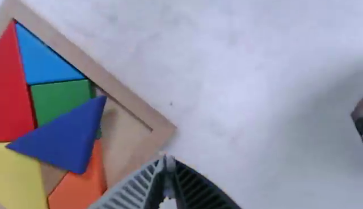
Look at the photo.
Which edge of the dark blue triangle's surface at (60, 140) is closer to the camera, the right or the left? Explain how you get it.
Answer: Normal (right, down, forward): (-0.11, 0.08, -0.99)
Result: Right
